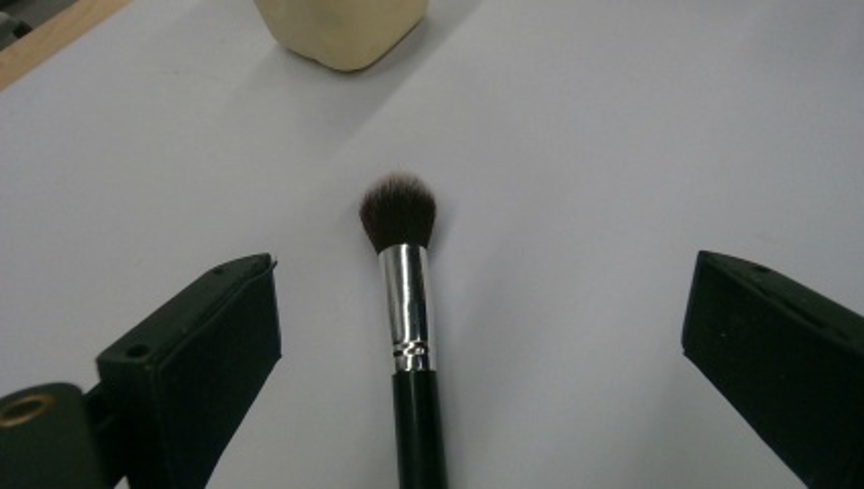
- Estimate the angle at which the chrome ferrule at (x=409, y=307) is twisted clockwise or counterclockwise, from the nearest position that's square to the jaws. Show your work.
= Ends: upper (x=402, y=244); lower (x=416, y=371)
Axis, lower to upper (right, down, forward): (-0.13, -0.91, 0.38)
Fingers: (0.00, -0.30, 0.95)
Result: counterclockwise by 10°
